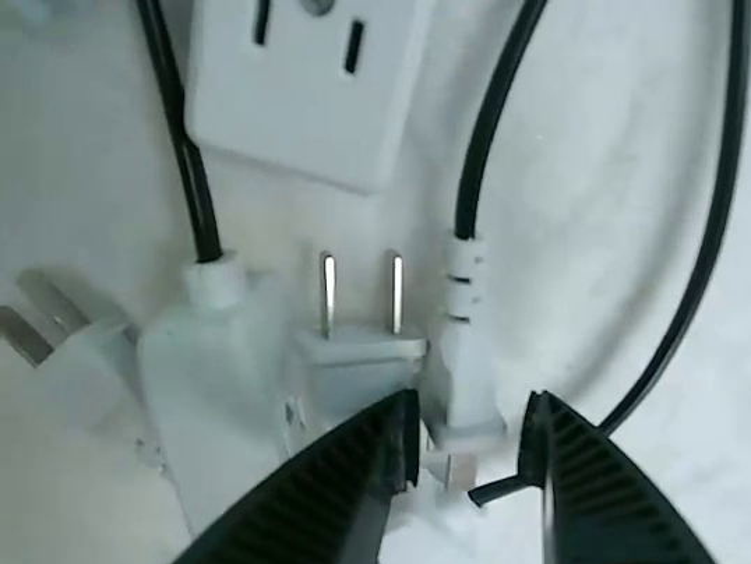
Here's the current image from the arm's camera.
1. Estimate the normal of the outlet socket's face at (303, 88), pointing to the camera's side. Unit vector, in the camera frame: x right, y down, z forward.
(-0.10, 0.50, -0.86)
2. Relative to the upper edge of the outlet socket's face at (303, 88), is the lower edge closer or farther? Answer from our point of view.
Farther.
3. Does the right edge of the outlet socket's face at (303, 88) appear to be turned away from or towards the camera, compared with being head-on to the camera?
Towards.
